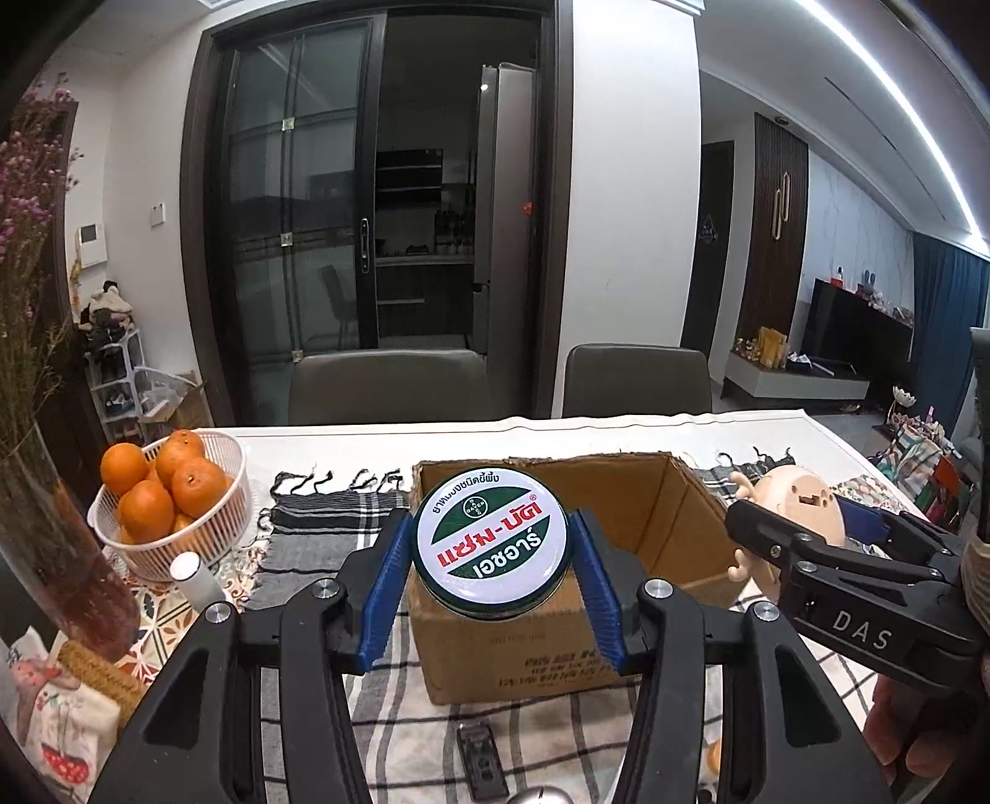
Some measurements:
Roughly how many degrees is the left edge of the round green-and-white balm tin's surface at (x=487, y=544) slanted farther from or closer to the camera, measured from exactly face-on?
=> Farther by 4°.
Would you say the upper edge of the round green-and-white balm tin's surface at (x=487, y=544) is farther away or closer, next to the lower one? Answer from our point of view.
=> Farther away.
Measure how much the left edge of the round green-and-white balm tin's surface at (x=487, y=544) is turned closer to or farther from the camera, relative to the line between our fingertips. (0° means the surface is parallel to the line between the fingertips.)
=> Farther by 4°.
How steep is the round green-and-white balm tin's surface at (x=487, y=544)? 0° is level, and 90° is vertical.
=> 24°.
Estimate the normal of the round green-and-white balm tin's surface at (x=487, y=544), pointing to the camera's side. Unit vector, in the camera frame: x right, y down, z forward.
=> [-0.04, -0.66, -0.75]
